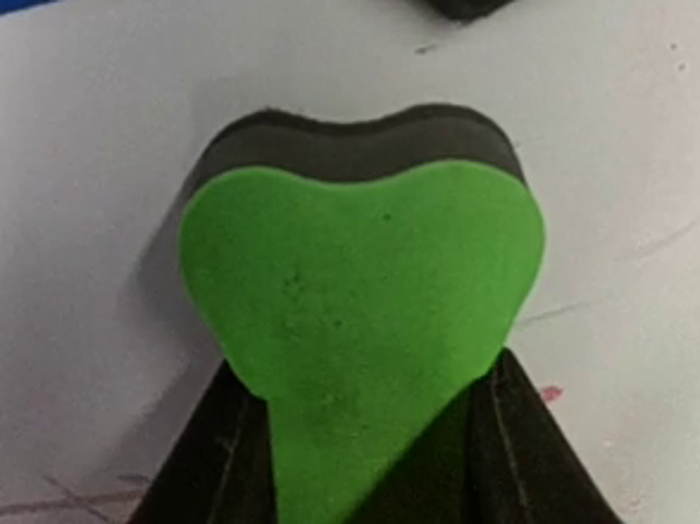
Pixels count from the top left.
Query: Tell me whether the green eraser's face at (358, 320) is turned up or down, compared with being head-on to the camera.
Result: down
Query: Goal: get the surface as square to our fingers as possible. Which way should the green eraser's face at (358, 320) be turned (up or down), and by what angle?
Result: turn it 23° down
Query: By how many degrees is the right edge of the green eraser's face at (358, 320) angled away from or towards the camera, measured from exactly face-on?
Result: 1° towards
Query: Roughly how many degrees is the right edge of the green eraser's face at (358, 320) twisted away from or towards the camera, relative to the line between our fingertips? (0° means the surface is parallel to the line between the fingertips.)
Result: 1° towards
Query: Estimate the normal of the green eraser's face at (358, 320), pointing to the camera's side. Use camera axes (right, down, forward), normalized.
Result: x=-0.03, y=0.38, z=-0.92
